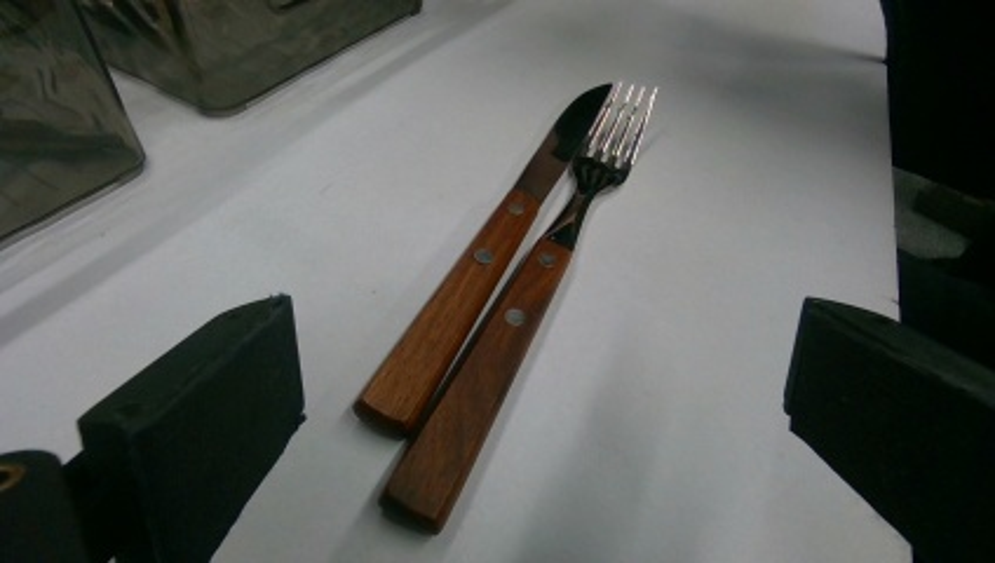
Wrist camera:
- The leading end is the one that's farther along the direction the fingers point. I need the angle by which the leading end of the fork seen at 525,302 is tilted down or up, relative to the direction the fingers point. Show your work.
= Ends: upper 647,86; lower 401,520
Axis, lower to upper (right, down, forward): [0.40, -0.62, 0.67]
Fingers: [0.00, -0.30, 0.95]
Result: Up by 25°
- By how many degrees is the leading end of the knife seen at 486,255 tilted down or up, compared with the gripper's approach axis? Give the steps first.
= Ends: upper 602,80; lower 374,426
Axis, lower to upper (right, down, forward): [0.39, -0.64, 0.66]
Fingers: [0.00, -0.30, 0.95]
Result: Up by 27°
